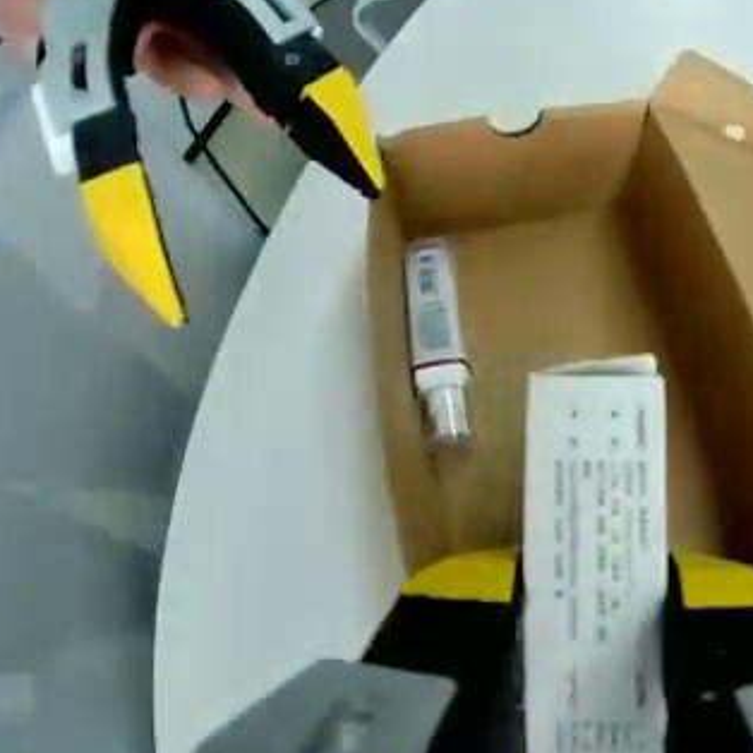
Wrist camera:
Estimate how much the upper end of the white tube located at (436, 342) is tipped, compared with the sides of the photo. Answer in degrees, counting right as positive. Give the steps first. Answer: Ends: upper (428, 239); lower (449, 445)
Result: -6
